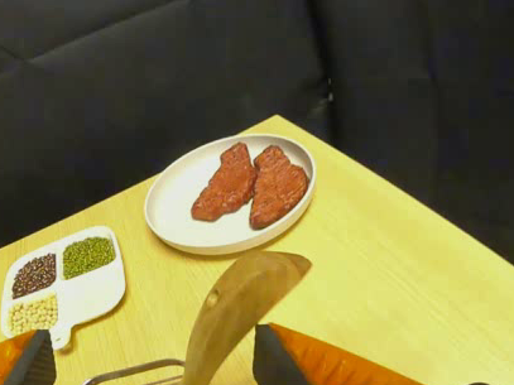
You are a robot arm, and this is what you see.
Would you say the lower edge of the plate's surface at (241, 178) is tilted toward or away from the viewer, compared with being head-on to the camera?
Toward the viewer
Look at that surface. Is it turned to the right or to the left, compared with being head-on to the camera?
To the left
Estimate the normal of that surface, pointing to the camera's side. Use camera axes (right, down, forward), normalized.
(-0.34, -0.66, -0.67)
